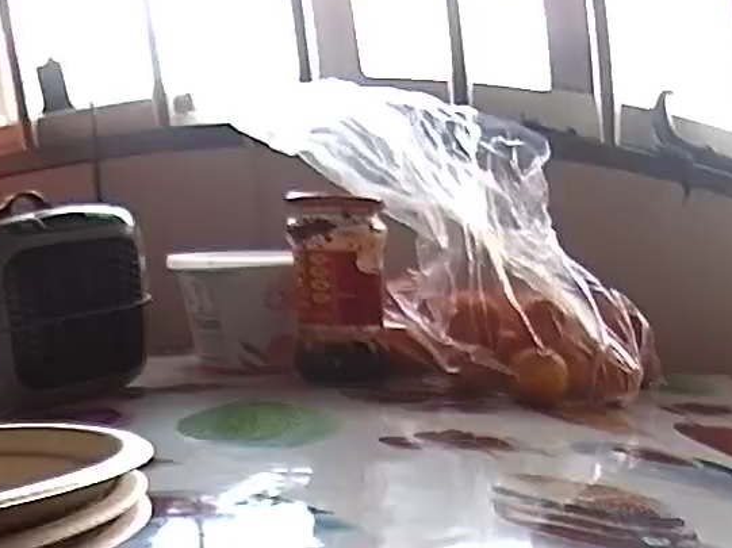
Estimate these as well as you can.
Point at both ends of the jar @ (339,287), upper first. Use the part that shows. (335,192) and (342,384)
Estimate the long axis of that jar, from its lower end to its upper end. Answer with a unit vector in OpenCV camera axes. x=0.01, y=-1.00, z=-0.09
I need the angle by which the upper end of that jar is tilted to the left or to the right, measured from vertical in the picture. 2 degrees to the left
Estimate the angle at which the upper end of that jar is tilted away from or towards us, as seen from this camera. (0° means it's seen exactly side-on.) 6 degrees towards us
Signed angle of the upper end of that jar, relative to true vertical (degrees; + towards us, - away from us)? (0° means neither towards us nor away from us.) 1
